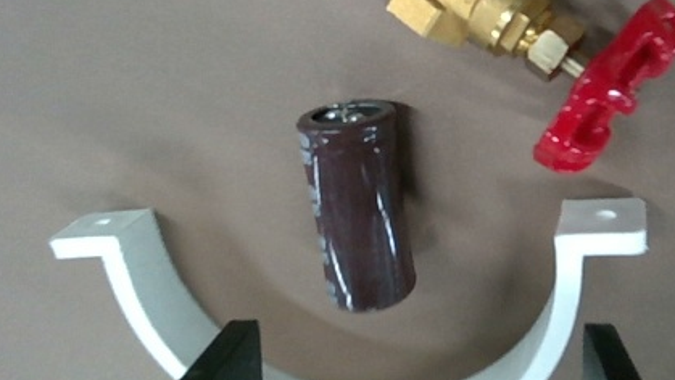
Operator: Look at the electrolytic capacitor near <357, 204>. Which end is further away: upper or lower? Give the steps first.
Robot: Ends: lower <375, 309>; upper <341, 102>
Axis, upper to lower (right, down, forward): [0.17, 0.92, 0.35]
Result: Lower
